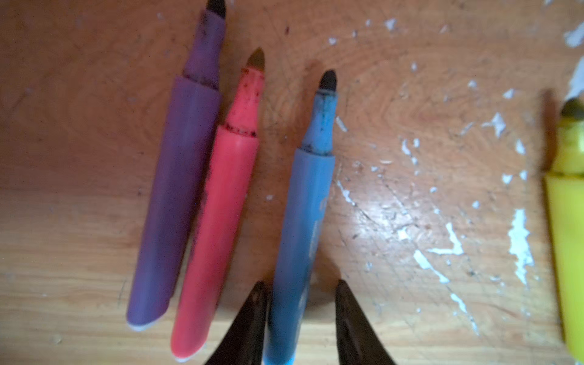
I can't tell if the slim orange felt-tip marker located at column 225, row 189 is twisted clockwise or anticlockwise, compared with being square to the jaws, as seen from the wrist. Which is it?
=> clockwise
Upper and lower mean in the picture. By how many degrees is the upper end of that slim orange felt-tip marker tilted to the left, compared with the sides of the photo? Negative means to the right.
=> -13
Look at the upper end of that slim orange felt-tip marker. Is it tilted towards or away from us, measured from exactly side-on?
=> towards us
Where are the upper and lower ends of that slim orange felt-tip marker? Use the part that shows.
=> column 258, row 47 and column 185, row 361
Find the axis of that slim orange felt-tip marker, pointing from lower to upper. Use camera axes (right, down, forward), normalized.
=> [0.30, -0.92, -0.25]
